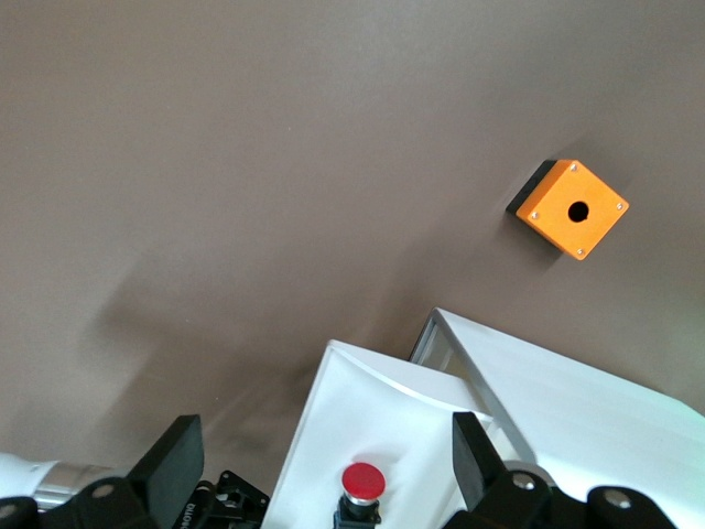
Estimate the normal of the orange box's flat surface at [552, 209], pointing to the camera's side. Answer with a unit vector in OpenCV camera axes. x=0.01, y=0.25, z=-0.97
